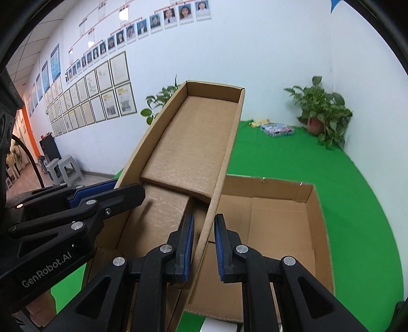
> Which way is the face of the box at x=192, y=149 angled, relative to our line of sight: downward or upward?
up
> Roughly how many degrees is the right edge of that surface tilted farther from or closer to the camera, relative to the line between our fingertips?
closer by 3 degrees
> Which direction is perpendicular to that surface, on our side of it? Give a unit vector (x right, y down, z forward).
(-0.05, -0.53, -0.85)
